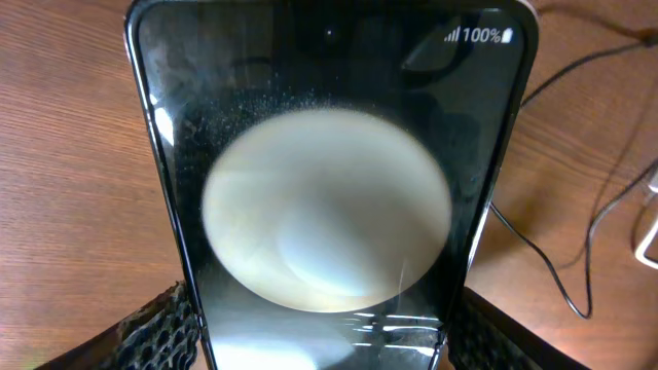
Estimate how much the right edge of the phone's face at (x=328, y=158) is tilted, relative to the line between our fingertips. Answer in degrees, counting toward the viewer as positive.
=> -1
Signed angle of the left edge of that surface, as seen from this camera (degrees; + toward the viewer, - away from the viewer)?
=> 0
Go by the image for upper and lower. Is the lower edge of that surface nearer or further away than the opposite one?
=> further away
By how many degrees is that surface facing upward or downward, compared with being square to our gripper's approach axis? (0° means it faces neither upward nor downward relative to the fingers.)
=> down by 2 degrees
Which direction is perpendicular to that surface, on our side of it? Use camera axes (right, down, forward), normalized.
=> x=0.01, y=0.48, z=-0.88
